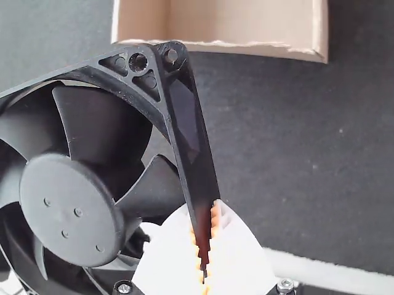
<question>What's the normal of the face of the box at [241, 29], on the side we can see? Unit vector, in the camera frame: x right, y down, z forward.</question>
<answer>[-0.42, 0.15, -0.89]</answer>
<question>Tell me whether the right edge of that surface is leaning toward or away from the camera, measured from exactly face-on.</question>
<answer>Toward</answer>
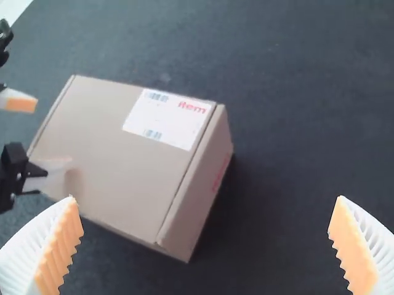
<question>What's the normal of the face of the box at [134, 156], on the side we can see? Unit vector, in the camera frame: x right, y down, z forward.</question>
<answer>[-0.20, -0.47, -0.86]</answer>
